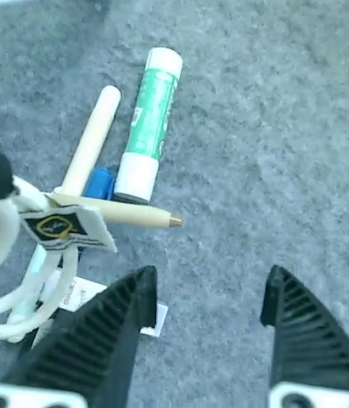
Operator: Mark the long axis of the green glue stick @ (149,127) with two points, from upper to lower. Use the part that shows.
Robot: (167,48) and (133,201)
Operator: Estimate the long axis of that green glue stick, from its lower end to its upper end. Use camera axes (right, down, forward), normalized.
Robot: [0.20, -0.97, 0.15]
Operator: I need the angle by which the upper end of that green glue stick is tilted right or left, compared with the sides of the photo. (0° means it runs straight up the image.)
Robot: right by 13 deg
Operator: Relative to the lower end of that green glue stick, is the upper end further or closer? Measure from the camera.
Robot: further
